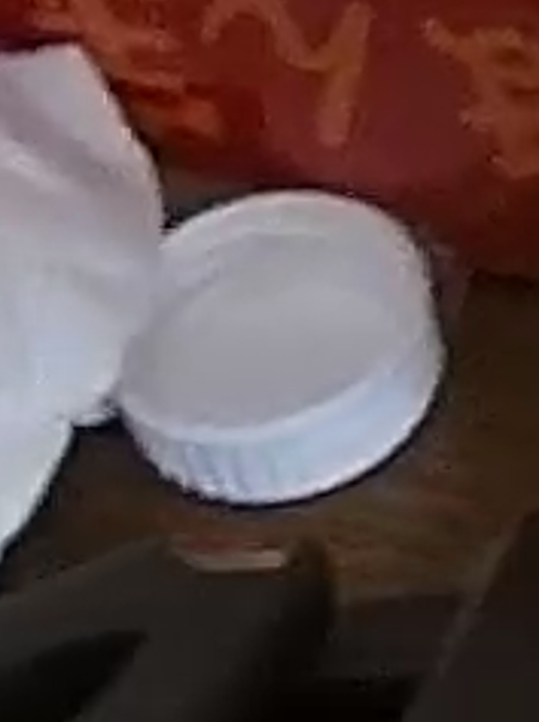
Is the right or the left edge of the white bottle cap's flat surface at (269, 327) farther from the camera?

left

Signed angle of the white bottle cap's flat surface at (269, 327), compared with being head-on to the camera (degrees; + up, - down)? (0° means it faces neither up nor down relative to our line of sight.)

39

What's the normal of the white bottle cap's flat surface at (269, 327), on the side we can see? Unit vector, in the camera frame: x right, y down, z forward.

(-0.21, -0.60, -0.77)

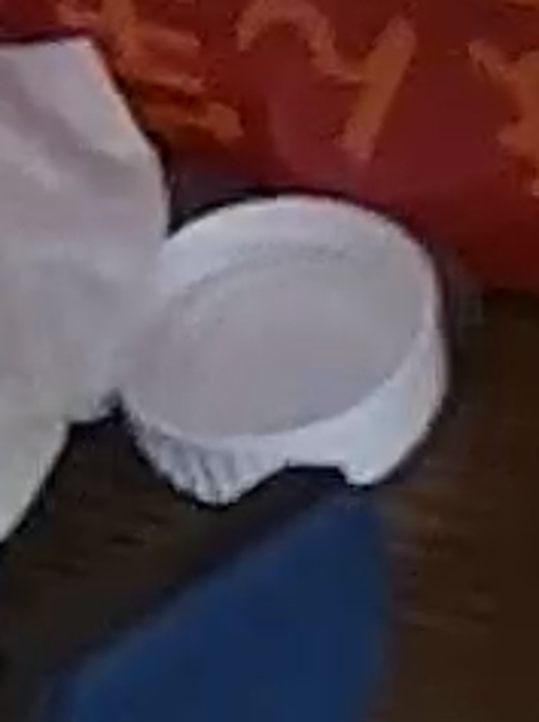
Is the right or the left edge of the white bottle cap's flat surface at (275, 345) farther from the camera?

left

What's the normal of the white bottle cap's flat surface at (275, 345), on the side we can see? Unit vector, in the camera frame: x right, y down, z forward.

(-0.15, -0.55, -0.82)

